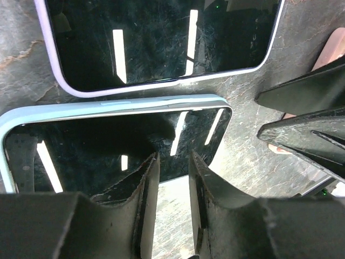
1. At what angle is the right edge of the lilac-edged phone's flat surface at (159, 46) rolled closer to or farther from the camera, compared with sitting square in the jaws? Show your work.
Normal (right, down, forward): (0.50, 0.47, -0.73)
Line between the fingertips: (1.00, -0.01, -0.02)
Result: 31° farther
